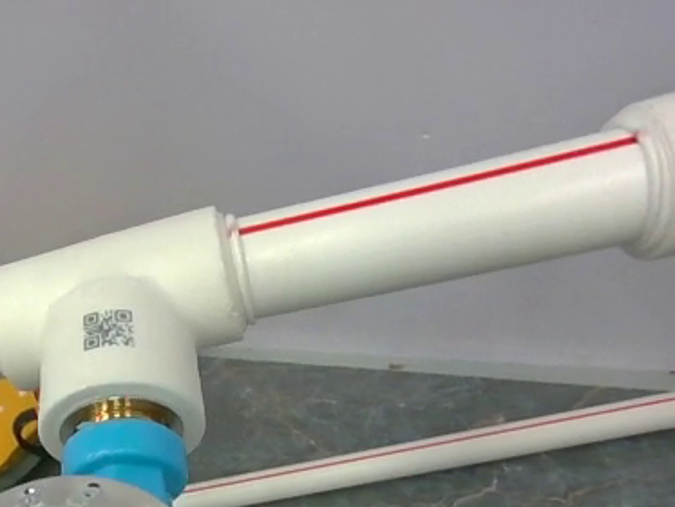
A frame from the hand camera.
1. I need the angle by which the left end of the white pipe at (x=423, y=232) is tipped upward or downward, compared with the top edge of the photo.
13° downward
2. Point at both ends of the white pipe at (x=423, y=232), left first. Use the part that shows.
(x=246, y=274) and (x=647, y=179)
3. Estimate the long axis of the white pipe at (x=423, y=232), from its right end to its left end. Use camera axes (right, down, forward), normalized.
(-0.98, 0.20, -0.07)
